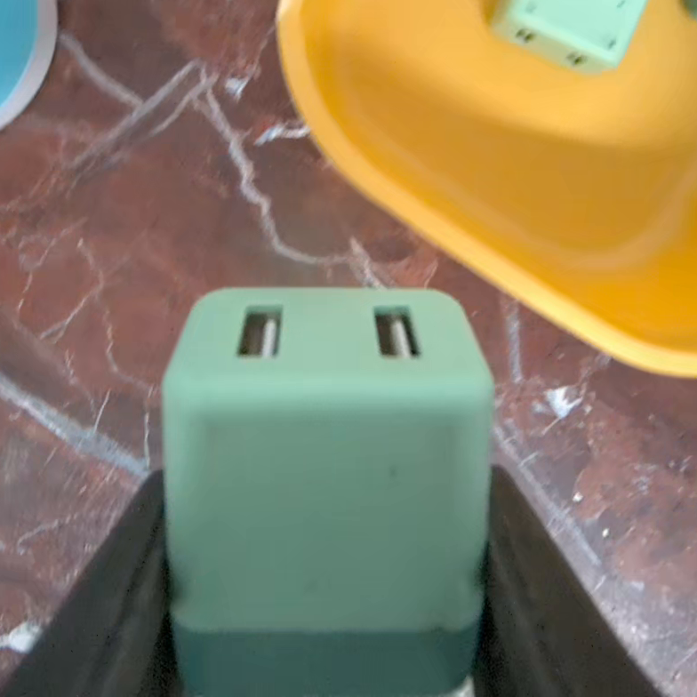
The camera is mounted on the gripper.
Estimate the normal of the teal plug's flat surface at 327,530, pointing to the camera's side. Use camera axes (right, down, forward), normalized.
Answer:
[0.05, 0.43, -0.90]
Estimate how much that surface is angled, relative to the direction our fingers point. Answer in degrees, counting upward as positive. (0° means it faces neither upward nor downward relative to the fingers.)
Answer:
18
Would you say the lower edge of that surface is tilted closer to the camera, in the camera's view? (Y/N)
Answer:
N
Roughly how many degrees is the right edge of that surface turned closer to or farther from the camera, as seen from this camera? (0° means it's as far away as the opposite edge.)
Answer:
Farther from the camera by 1 degree
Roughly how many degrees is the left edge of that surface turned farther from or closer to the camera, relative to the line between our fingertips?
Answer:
Closer to the camera by 1 degree
